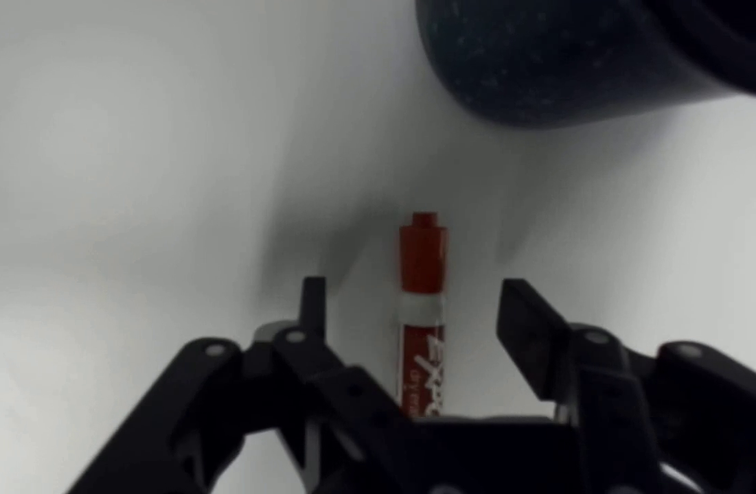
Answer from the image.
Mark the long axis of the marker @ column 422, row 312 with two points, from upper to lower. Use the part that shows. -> column 423, row 212 and column 421, row 418
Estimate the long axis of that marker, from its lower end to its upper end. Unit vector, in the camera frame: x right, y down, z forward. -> (0.01, -1.00, -0.02)
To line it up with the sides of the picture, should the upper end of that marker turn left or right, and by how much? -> turn it 1° left
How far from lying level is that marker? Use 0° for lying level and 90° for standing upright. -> 4°
